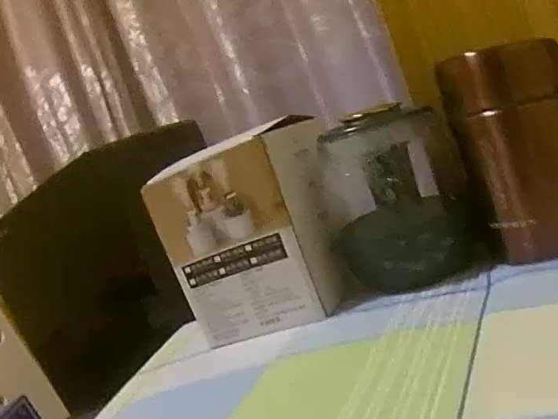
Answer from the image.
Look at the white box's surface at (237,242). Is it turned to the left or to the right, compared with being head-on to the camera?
left

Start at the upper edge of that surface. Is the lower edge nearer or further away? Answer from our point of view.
further away

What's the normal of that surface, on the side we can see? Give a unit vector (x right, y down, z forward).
x=-0.40, y=0.24, z=-0.88

